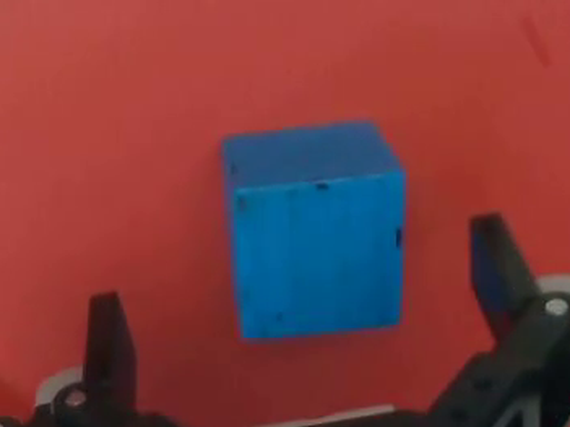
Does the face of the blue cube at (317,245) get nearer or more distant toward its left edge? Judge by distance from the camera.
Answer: nearer
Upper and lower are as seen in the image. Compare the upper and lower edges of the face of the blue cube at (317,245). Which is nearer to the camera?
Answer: the upper edge
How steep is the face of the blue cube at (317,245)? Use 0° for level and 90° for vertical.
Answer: 1°
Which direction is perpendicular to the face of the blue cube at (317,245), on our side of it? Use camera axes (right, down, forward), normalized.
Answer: x=0.13, y=0.37, z=-0.92
